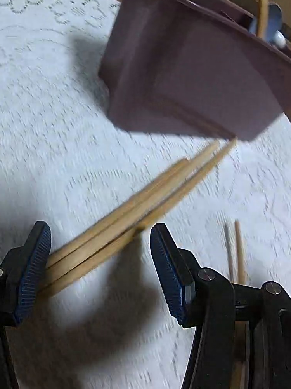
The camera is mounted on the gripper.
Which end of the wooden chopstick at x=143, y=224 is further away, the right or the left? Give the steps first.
Ends: right x=237, y=140; left x=40, y=296
Axis, left to right (right, down, forward): [0.66, -0.47, 0.58]
Result: The right end.
